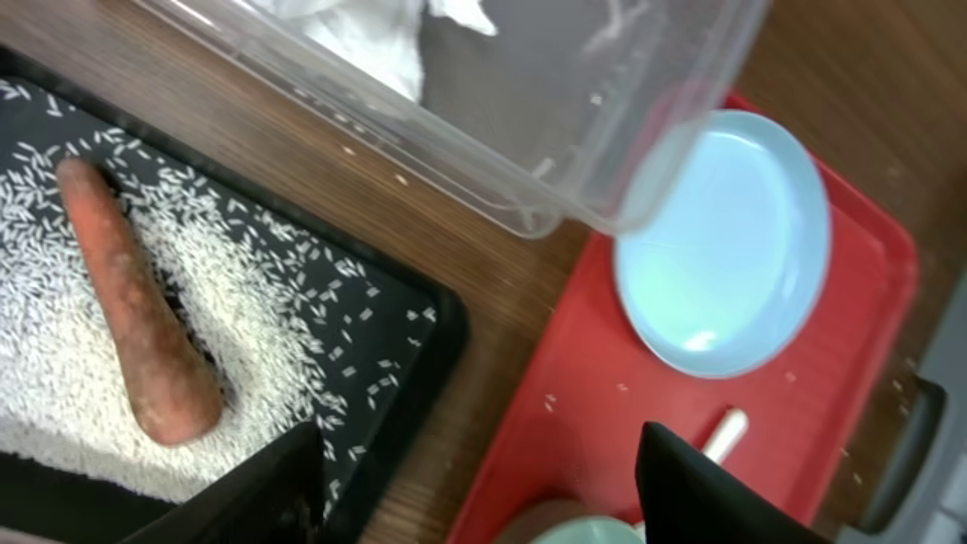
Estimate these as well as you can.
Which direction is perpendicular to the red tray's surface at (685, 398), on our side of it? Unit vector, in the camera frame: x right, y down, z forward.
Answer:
[0.30, 0.11, -0.95]
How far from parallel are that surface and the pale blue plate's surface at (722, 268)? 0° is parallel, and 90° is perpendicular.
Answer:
1 degree.
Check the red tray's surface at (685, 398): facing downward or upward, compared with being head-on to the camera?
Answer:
Down.
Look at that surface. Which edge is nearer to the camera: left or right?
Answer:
Left.
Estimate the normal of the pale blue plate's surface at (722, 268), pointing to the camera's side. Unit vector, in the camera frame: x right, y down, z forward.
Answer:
[0.29, 0.12, -0.95]
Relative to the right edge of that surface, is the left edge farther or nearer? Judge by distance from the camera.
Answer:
Nearer.
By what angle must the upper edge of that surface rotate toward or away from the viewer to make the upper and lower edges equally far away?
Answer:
Turn it 9 degrees away from the viewer.
